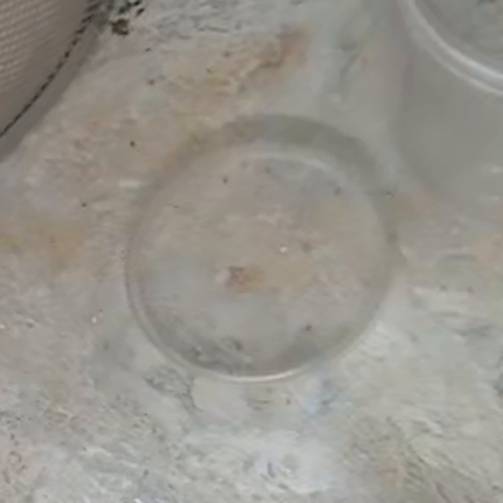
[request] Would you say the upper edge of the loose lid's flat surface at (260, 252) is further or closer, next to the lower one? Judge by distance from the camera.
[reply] Further
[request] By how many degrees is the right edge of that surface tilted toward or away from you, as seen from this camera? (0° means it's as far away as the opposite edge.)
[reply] 5 degrees toward me
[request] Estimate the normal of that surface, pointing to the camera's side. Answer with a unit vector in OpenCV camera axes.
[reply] (-0.09, -0.17, -0.98)
